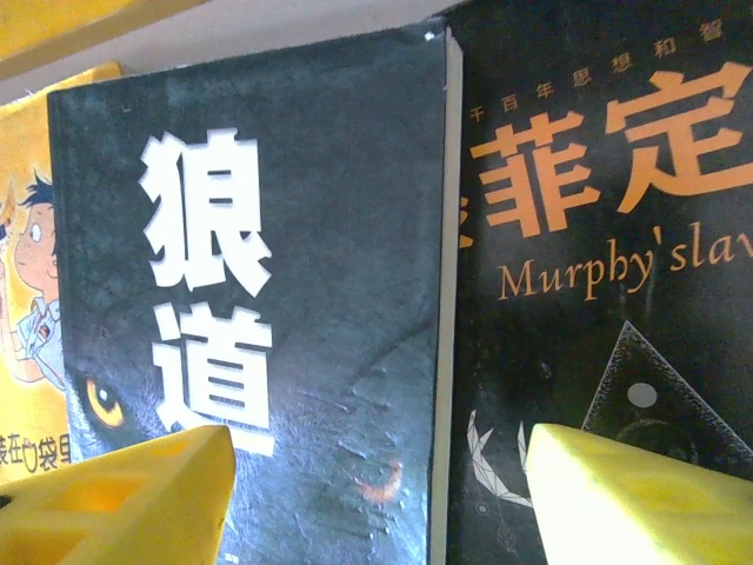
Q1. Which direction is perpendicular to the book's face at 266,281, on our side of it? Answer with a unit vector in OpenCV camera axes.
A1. (-0.43, 0.14, -0.89)

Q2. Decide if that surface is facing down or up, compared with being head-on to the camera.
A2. down

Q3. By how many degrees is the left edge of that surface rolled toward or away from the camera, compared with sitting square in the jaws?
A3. 25° away

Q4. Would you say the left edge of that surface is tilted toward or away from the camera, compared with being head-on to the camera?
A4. away

